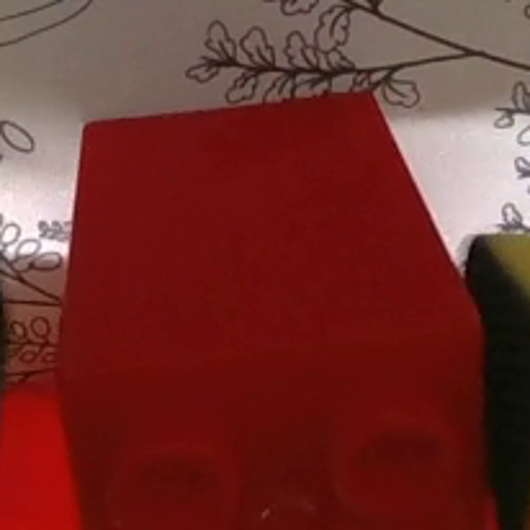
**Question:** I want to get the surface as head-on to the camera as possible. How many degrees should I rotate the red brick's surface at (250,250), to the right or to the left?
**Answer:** Turn it to the right by 5°.

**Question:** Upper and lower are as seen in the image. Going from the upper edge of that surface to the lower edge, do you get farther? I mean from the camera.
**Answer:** No.

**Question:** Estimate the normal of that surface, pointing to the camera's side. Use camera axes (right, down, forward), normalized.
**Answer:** [-0.05, -0.79, -0.61]

